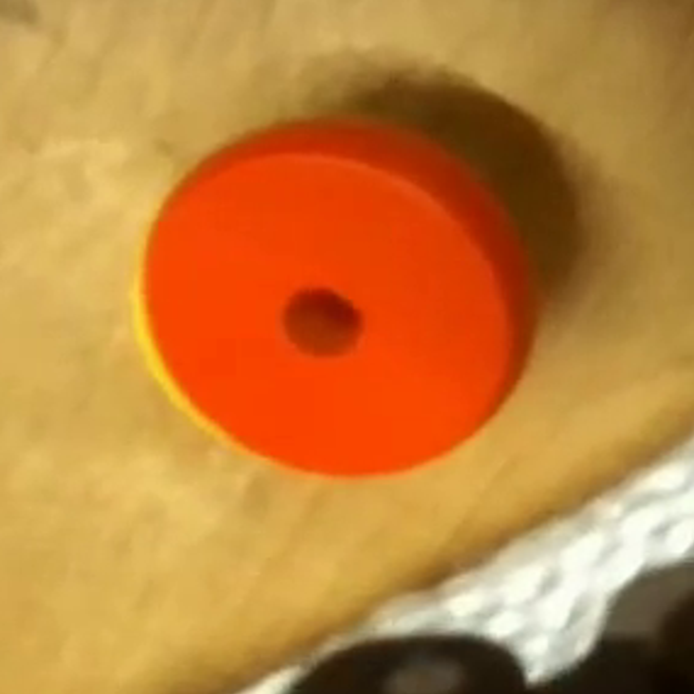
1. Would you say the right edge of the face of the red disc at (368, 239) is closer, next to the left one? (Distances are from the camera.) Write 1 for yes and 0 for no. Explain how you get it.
Normal (right, down, forward): [-0.31, 0.44, -0.85]
Result: 1
